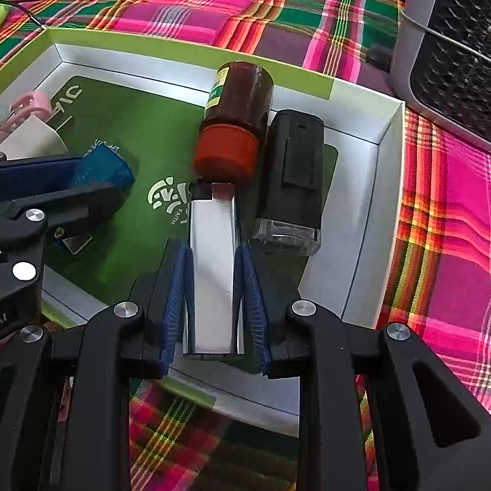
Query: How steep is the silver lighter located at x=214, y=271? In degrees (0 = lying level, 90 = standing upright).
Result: 0 degrees
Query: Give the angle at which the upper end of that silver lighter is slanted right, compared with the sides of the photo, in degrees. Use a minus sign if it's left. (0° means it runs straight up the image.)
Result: -1
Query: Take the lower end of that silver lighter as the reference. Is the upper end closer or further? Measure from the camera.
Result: Further
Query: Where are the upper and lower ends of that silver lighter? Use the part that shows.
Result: x=212, y=182 and x=216, y=359
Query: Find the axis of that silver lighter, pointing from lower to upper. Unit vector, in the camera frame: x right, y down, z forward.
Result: (-0.07, -0.94, 0.35)
